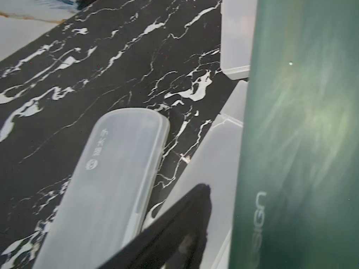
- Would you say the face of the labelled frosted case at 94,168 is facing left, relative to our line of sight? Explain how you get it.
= Normal (right, down, forward): (-0.46, -0.20, -0.86)
Result: yes
